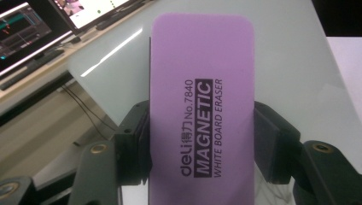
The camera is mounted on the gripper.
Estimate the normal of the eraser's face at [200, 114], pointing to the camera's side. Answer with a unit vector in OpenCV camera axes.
x=0.05, y=0.01, z=-1.00

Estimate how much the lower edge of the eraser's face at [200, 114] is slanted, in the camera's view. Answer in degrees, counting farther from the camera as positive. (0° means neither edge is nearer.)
4

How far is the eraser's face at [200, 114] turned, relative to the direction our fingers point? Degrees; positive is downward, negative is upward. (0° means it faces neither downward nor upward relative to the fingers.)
-17

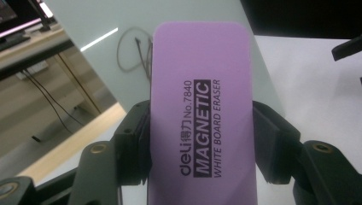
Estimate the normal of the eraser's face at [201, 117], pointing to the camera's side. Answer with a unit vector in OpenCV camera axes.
x=0.02, y=-0.10, z=-0.99

